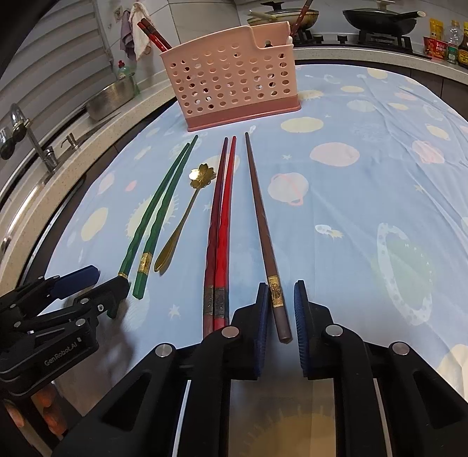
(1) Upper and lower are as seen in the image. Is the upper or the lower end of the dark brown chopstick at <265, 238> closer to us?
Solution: Lower.
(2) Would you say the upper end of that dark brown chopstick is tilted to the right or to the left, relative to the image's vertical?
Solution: Left.
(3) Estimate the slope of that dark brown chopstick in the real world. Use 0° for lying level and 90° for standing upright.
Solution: 0°.
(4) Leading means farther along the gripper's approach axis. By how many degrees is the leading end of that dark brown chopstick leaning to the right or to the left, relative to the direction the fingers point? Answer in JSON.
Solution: {"direction": "left", "degrees": 14}
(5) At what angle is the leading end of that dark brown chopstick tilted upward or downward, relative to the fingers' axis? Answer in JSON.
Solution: {"direction": "up", "degrees": 37}
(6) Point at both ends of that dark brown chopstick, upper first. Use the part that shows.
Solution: <246, 132> and <287, 343>
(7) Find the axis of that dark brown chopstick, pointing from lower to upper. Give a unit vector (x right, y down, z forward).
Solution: [-0.06, -0.75, 0.66]
